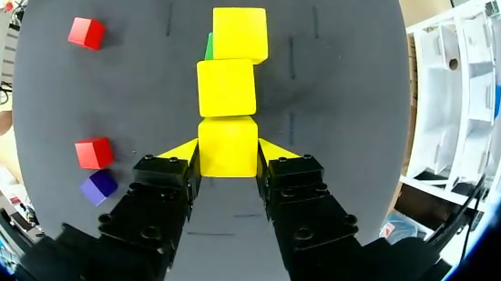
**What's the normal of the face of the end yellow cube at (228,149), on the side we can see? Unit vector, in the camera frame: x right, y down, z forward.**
(0.06, 0.25, -0.97)

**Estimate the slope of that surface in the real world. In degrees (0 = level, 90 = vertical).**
3 degrees.

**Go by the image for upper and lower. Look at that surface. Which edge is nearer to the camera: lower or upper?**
The upper edge.

